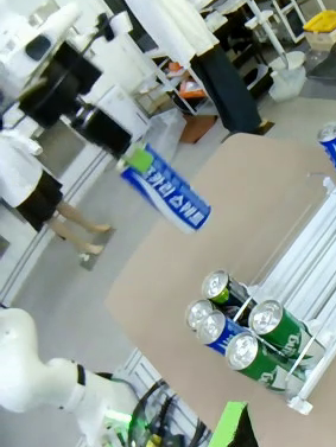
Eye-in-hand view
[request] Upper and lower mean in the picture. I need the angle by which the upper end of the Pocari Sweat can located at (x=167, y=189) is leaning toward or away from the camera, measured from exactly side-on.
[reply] Toward the camera by 32 degrees.
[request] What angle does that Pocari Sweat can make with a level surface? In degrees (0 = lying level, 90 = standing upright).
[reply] 84 degrees.
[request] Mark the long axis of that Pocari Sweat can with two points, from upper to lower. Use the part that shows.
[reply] (x=133, y=152) and (x=202, y=225)
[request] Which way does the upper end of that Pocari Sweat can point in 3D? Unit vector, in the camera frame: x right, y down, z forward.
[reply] (-0.60, -0.55, -0.57)
